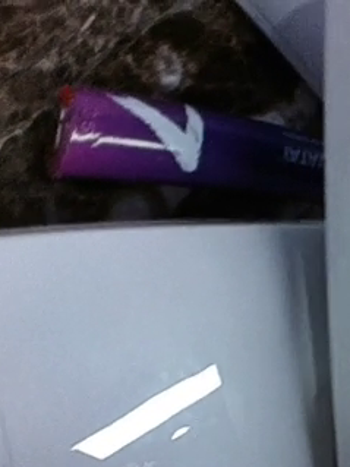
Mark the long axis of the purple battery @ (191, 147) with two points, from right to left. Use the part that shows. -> (327, 169) and (53, 134)
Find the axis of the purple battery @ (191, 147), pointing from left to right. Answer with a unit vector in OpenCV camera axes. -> (0.91, 0.03, 0.42)
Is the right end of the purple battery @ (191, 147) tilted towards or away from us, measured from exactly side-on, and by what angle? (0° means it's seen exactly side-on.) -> 27 deg away from us
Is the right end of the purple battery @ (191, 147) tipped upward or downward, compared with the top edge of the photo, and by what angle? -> 7 deg downward
